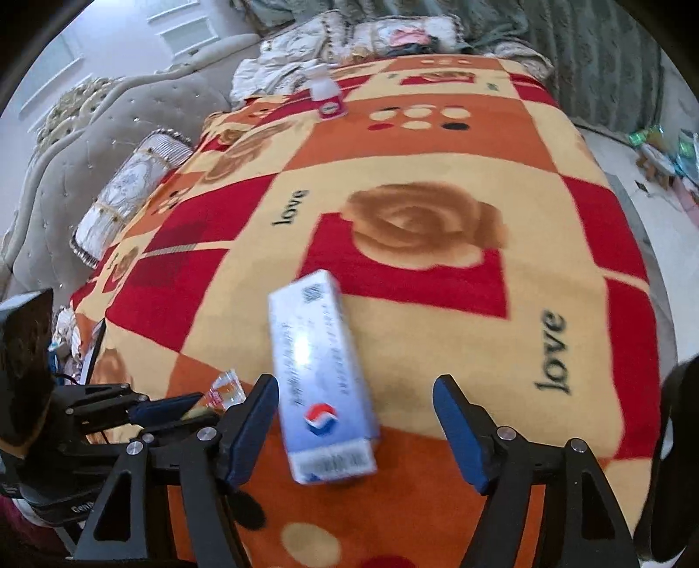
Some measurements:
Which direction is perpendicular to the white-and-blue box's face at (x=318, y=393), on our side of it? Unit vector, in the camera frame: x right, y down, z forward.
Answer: x=-0.31, y=-0.52, z=-0.80
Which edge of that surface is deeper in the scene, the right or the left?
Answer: left
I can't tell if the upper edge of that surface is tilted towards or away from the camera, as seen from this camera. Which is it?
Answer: away
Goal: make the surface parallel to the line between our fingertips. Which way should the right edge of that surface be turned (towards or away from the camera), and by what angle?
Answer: turn it away from the camera by 18°
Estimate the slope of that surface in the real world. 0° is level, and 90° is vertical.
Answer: 2°
